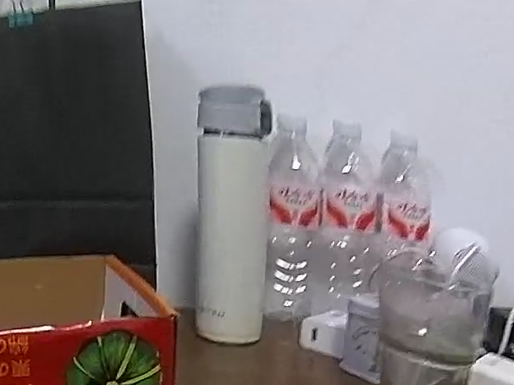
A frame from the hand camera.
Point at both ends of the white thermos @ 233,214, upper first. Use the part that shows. 231,84 and 229,345
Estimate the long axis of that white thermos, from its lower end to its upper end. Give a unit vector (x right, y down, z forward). x=0.05, y=-1.00, z=-0.04
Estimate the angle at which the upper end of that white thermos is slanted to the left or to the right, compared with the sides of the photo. 1 degree to the right
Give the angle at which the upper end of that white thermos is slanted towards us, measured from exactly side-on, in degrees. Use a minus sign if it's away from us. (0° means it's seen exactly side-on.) 5
